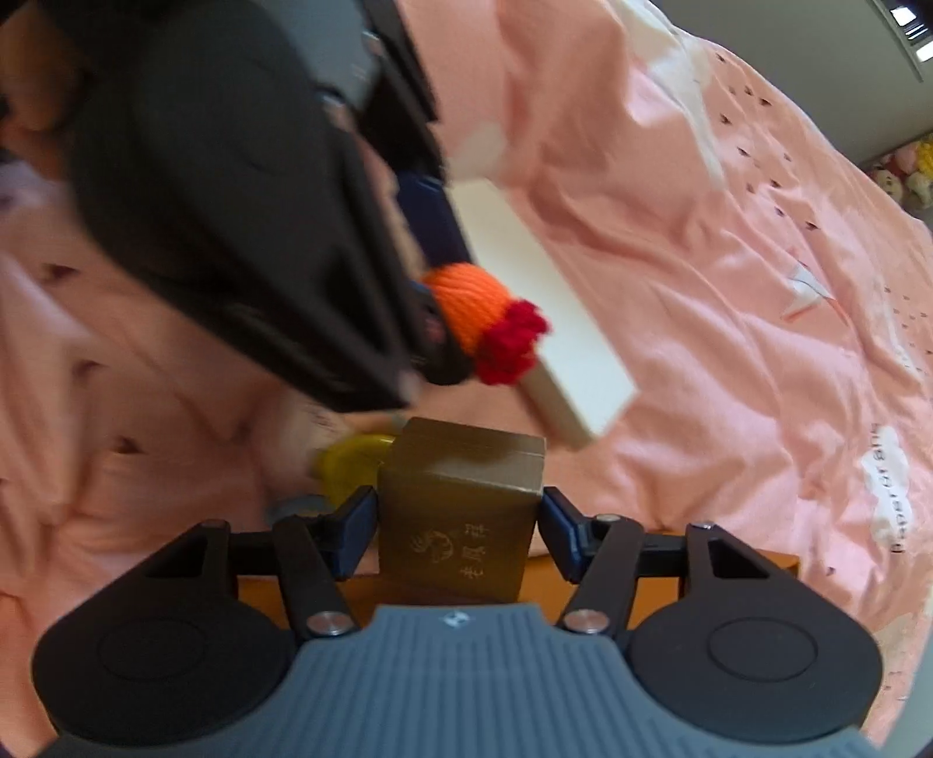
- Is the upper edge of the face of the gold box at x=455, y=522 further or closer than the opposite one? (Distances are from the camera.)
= closer
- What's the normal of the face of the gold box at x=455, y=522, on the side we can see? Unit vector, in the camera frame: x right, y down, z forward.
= [-0.08, 0.30, -0.95]
